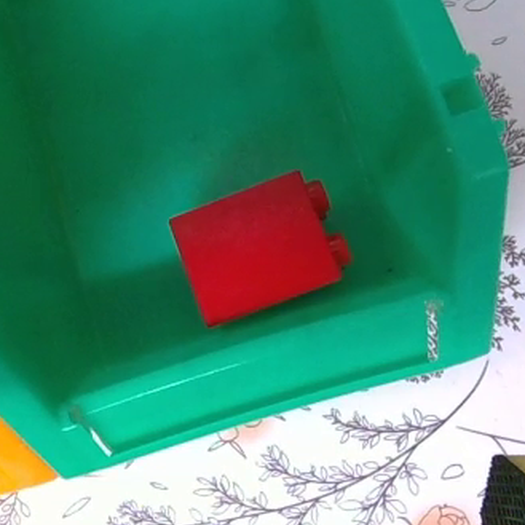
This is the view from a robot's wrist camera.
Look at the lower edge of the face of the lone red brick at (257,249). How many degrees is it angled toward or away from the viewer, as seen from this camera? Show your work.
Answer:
Normal (right, down, forward): x=-0.06, y=-0.09, z=-0.99
Result: 6 degrees toward
